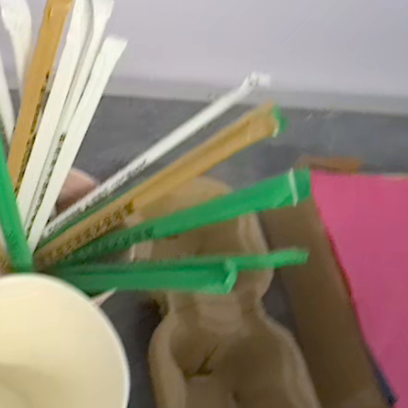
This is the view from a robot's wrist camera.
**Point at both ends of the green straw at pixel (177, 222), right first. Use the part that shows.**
(312, 181) and (61, 258)

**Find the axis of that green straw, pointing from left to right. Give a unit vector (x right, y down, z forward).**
x=0.83, y=-0.26, z=-0.49

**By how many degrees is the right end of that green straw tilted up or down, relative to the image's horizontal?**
up by 17 deg

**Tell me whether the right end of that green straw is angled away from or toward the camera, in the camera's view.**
toward

